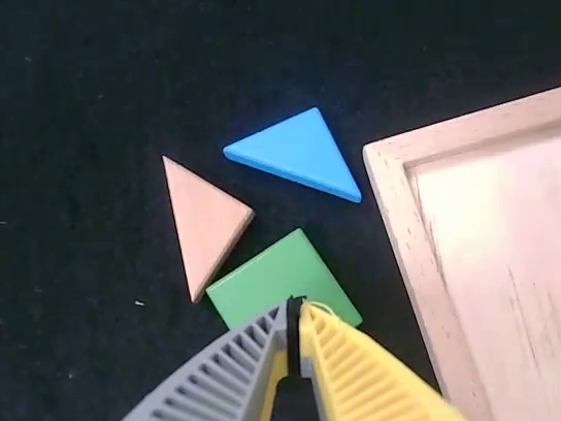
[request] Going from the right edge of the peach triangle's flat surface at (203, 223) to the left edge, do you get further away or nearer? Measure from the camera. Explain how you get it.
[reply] Normal (right, down, forward): (-0.11, -0.20, -0.97)
Result: further away
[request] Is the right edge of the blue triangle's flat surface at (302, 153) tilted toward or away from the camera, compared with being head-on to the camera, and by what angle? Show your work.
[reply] Normal (right, down, forward): (-0.15, -0.20, -0.97)
Result: 6° toward the camera
